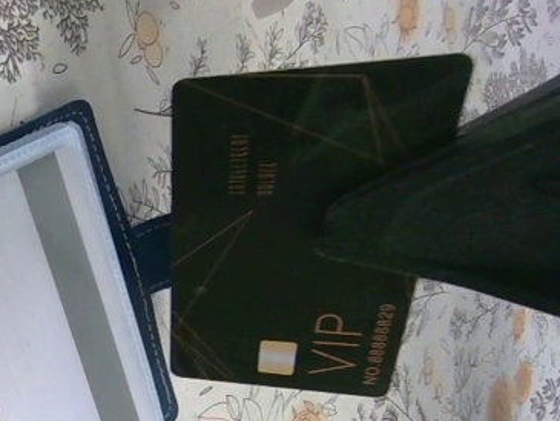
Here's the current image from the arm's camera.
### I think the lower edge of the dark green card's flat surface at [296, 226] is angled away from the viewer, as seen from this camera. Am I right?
Yes

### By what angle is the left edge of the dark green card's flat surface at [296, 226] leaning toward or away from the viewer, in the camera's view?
1 degree toward the viewer

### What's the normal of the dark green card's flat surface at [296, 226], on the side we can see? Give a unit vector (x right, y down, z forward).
(0.00, 0.38, -0.93)

